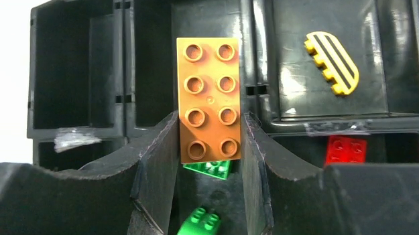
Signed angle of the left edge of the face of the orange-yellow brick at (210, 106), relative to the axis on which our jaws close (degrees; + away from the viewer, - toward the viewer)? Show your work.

Normal (right, down, forward): [0.06, 0.12, -0.99]
Line between the fingertips: [1.00, 0.00, -0.05]
Result: -7

